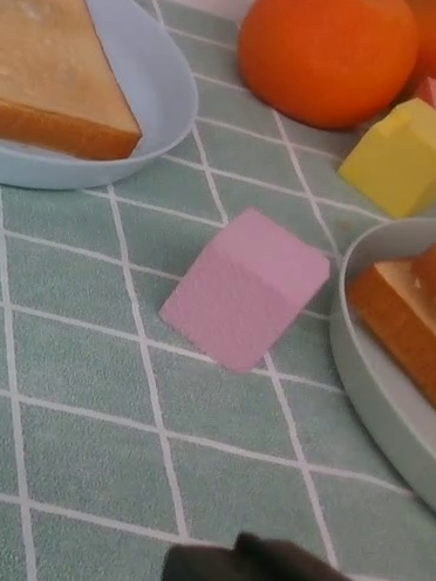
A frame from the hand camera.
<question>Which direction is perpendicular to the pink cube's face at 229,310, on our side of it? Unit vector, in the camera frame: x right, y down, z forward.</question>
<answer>(-0.36, 0.35, -0.87)</answer>
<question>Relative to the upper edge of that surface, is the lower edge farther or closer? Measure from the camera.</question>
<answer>Farther.</answer>
